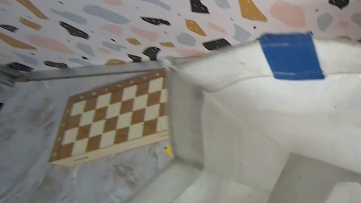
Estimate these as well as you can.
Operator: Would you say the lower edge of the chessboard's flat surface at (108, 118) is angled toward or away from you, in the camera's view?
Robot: toward
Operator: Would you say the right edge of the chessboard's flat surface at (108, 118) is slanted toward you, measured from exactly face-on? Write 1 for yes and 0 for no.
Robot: 1
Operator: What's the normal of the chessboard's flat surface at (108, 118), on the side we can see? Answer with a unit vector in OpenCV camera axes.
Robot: [-0.63, -0.41, -0.66]
